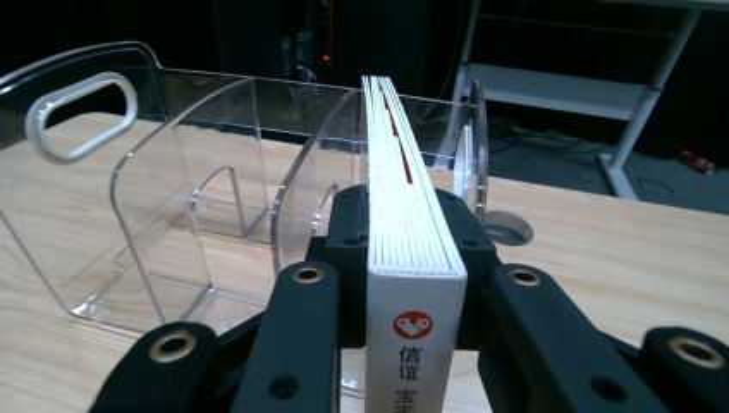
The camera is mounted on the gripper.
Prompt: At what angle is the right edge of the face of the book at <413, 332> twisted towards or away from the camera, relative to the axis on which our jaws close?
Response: Away by 1 degree.

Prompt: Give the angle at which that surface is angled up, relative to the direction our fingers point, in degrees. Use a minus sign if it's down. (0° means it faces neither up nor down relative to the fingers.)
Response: -7

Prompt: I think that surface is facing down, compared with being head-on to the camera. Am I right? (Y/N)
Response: Y

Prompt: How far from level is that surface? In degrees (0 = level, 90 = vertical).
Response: 78 degrees.

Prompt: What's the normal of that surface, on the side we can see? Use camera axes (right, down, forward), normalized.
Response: (0.01, 0.43, -0.91)

